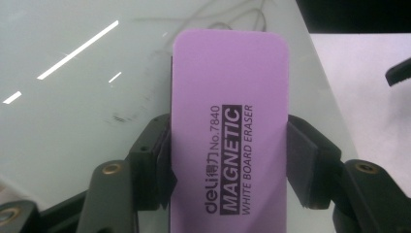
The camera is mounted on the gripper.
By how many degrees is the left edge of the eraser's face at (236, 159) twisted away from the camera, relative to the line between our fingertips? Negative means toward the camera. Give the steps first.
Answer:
Normal (right, down, forward): (0.06, -0.08, -1.00)
Line between the fingertips: (1.00, 0.00, 0.00)
Result: -3
